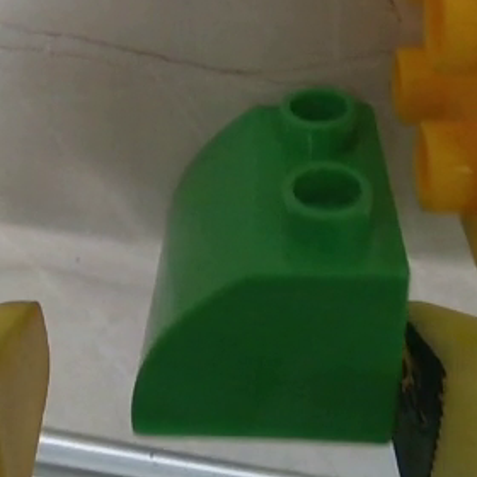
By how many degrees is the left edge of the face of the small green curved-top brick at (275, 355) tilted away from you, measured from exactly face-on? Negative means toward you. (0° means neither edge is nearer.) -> 2
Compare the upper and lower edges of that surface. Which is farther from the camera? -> Lower.
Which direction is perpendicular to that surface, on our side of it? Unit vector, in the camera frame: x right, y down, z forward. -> [-0.06, 0.64, -0.77]
